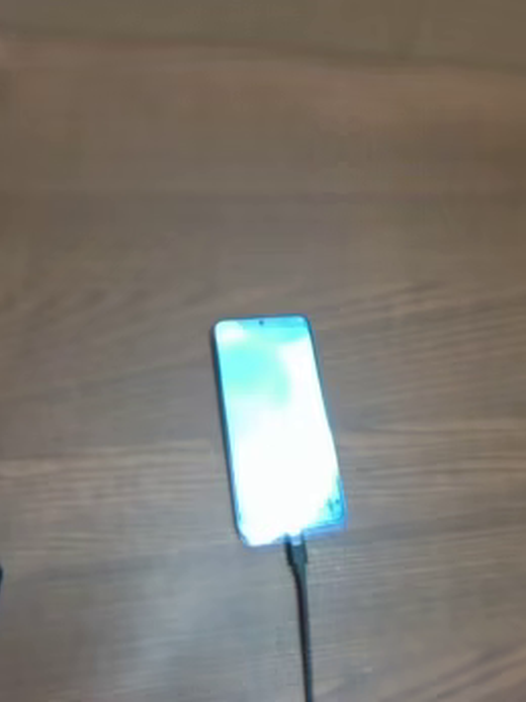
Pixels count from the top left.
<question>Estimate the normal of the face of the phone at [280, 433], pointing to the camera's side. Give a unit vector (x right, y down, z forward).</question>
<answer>(0.16, -0.37, -0.91)</answer>
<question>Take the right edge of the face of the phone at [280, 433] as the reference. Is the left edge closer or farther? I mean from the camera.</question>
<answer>Closer.</answer>
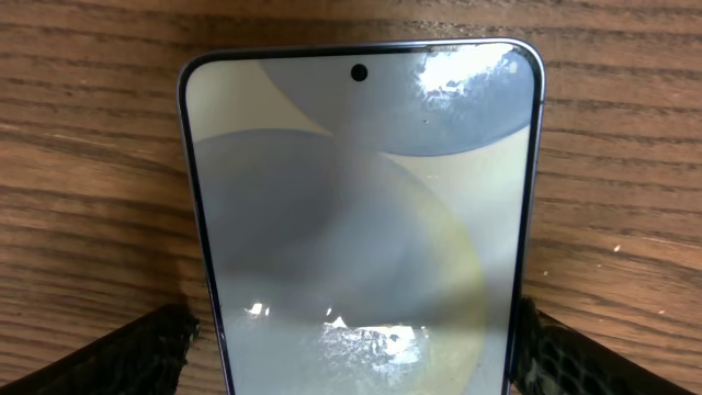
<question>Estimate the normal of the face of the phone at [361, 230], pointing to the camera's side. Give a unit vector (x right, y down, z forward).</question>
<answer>(0.00, 0.26, -0.97)</answer>
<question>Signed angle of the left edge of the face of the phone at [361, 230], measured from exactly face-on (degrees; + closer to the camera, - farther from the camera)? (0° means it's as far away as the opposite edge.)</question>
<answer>2</answer>
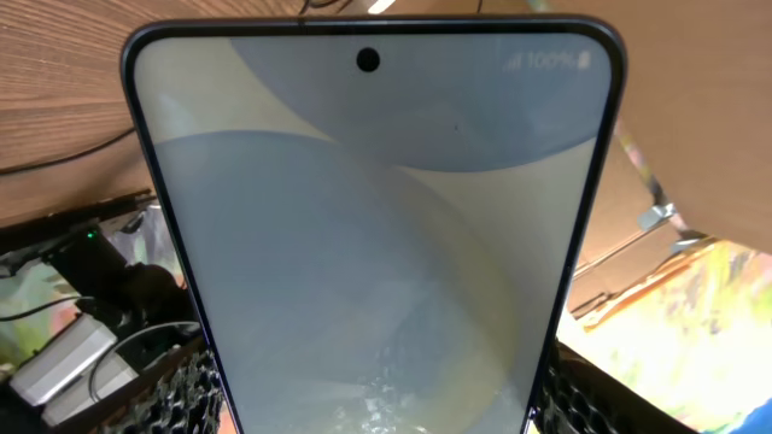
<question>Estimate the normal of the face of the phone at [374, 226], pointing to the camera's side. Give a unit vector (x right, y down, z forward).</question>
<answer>(-0.01, 0.48, -0.88)</answer>
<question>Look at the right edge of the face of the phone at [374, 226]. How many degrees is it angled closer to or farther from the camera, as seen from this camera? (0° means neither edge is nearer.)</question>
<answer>Closer to the camera by 2 deg.</answer>
